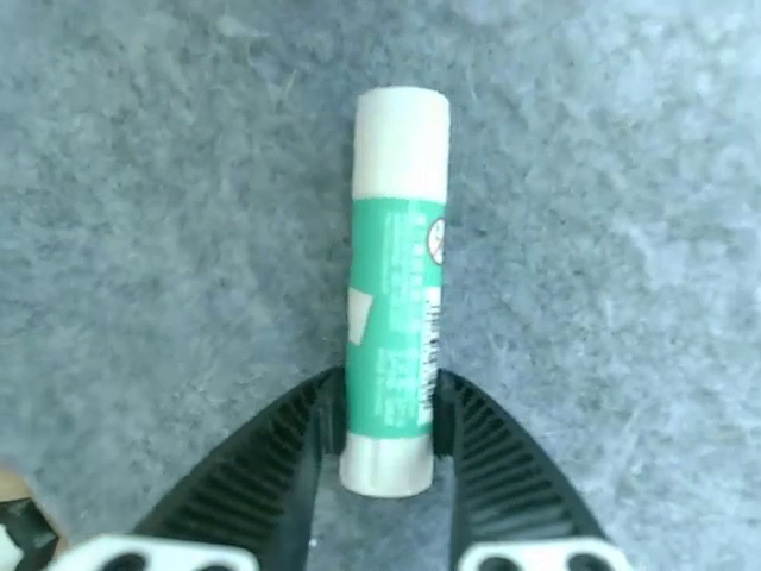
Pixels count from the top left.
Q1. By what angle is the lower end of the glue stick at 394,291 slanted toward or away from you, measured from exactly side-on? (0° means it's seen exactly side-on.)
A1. Away from me by 5 deg

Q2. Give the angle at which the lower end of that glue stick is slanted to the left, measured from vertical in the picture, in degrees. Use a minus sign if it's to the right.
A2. 4

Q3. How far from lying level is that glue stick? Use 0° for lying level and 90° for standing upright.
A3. 4 deg

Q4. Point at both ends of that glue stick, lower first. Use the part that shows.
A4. 380,497 and 408,86

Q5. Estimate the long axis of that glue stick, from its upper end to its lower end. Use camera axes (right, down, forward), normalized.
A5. [-0.07, 1.00, 0.07]

